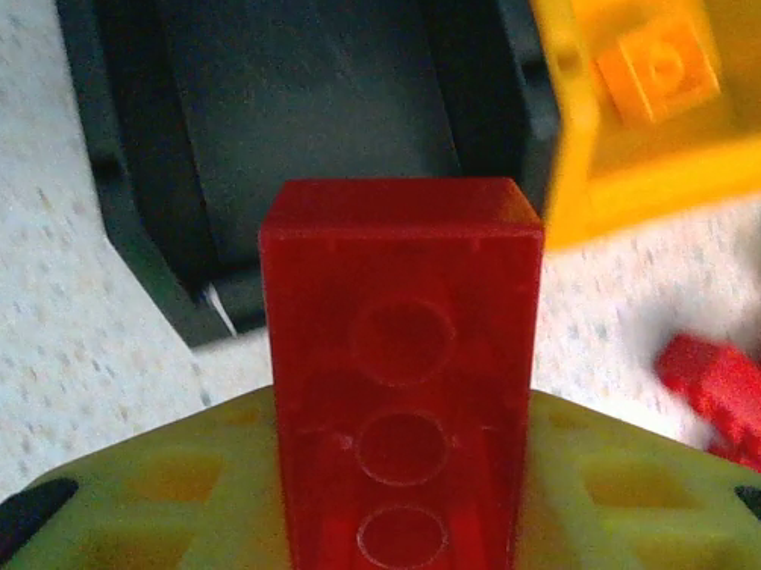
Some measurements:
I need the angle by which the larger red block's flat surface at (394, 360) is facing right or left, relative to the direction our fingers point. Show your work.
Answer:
Normal (right, down, forward): x=0.01, y=0.42, z=-0.91
Fingers: x=0.04, y=-0.57, z=0.82
Result: 3 degrees right.
